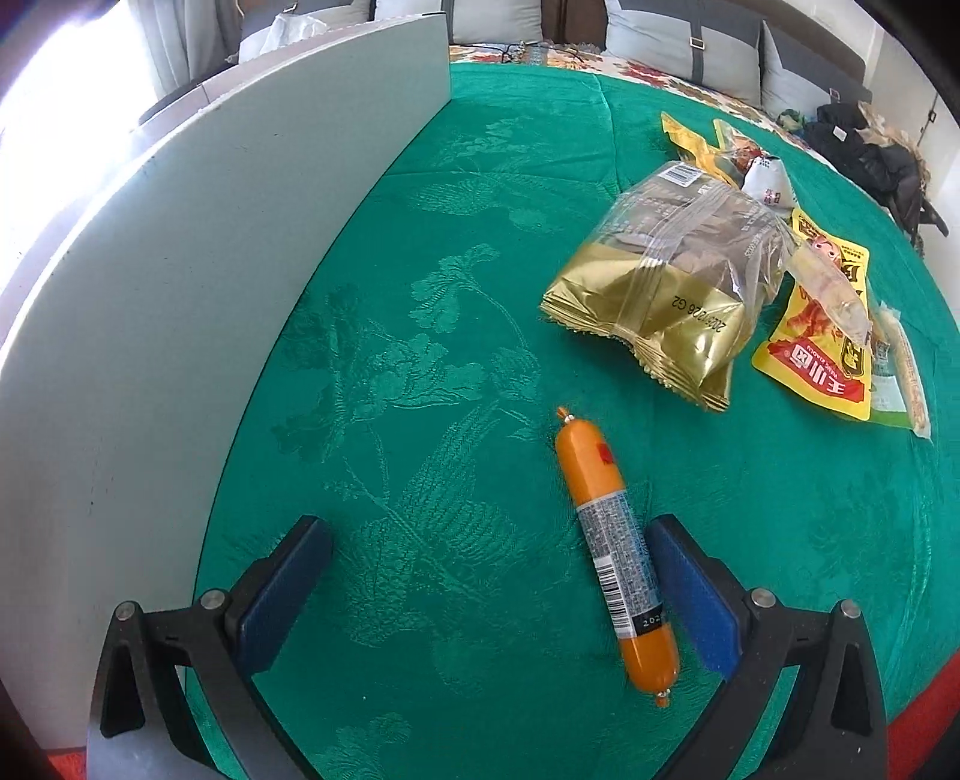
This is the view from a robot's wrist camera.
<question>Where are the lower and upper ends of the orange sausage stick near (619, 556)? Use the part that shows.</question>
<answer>(662, 707) and (563, 405)</answer>
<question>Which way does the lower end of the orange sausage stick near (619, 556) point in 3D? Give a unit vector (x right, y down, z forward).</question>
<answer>[0.26, 0.85, -0.46]</answer>
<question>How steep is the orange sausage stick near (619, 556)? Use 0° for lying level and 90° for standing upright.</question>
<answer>1°.</answer>
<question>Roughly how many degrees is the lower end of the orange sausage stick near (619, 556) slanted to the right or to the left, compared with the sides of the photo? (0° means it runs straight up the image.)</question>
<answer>18° right.</answer>
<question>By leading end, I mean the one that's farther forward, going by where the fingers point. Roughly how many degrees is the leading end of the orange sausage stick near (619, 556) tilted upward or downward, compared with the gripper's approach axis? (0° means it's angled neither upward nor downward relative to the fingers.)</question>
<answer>50° up.</answer>
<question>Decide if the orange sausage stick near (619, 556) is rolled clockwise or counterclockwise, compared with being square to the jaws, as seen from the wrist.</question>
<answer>CCW.</answer>
